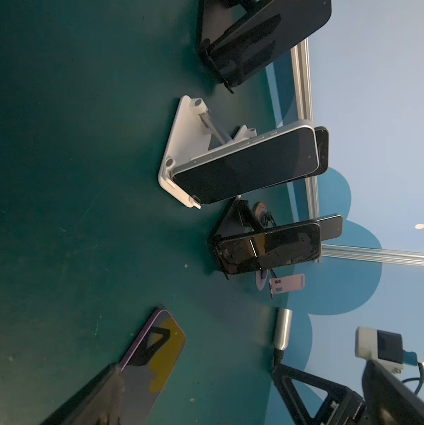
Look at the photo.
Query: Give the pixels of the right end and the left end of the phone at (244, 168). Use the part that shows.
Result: (317, 146) and (175, 188)
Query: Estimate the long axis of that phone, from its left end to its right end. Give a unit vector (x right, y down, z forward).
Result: x=0.91, y=-0.22, z=-0.35
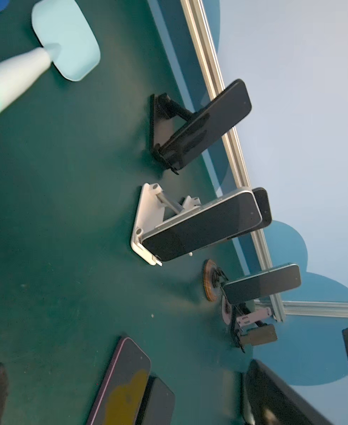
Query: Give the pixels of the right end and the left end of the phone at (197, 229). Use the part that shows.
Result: (257, 203) and (144, 252)
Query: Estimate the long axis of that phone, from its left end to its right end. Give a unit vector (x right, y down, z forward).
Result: x=0.89, y=-0.40, z=-0.23
